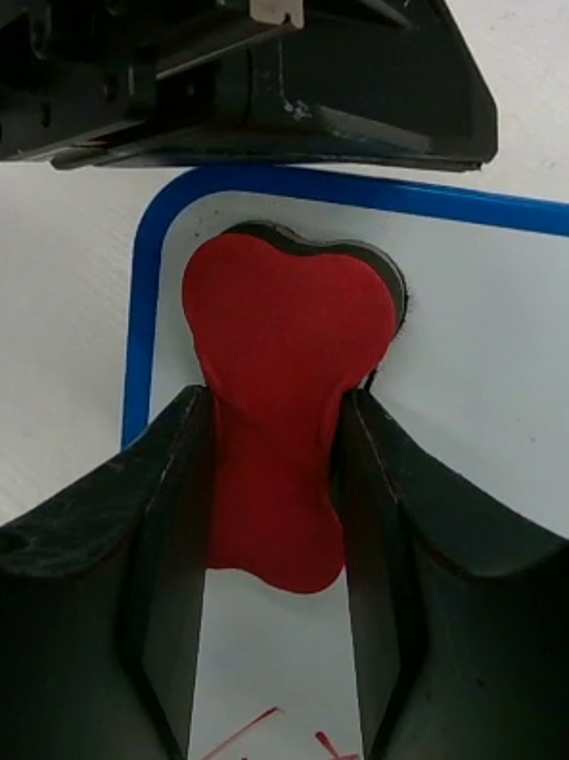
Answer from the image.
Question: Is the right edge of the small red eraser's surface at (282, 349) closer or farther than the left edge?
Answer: closer

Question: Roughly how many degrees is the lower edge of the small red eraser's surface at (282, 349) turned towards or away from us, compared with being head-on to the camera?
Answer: 16° away from us

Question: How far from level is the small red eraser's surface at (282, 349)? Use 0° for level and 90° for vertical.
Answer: 30°

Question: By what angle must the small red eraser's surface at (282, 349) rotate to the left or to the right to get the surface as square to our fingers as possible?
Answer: turn it 14° to the right

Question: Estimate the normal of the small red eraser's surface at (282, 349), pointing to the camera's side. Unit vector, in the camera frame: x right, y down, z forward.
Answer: x=-0.18, y=0.30, z=-0.94

